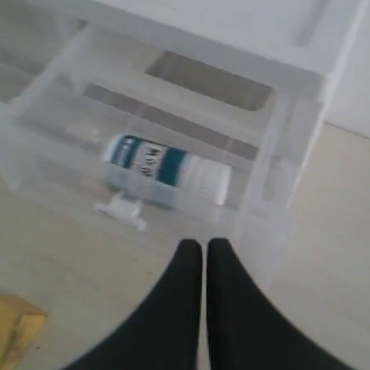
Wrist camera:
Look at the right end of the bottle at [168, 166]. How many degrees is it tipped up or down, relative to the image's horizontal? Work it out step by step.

Ends: right [229, 187]; left [106, 144]
Result: down by 19°

